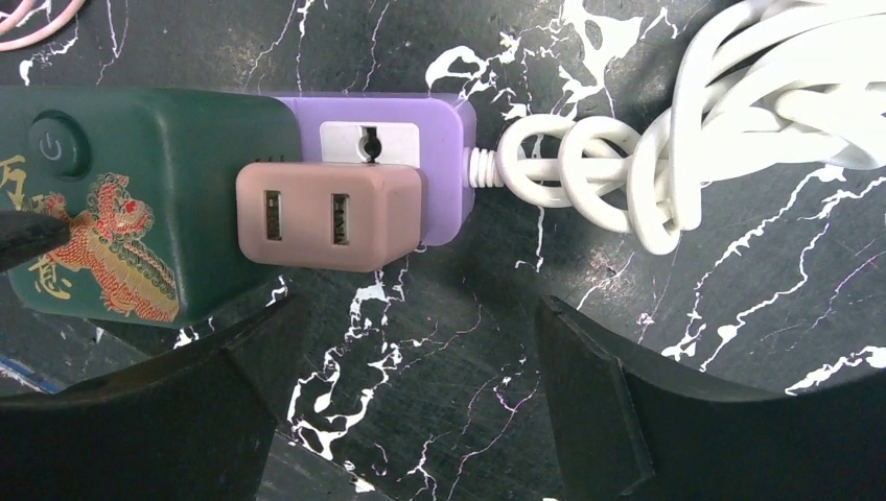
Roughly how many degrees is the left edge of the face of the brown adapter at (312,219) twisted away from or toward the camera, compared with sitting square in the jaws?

11 deg away

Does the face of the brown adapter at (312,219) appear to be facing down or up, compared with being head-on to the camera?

down

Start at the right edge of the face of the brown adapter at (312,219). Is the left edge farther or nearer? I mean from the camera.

farther

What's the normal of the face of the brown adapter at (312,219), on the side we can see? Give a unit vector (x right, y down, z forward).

(-0.18, 0.21, -0.96)

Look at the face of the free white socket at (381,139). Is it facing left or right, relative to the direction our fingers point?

left

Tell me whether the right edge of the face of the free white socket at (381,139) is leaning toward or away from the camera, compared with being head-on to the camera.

toward

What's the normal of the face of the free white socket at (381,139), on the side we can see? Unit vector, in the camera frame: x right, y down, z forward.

(-0.18, 0.34, -0.92)

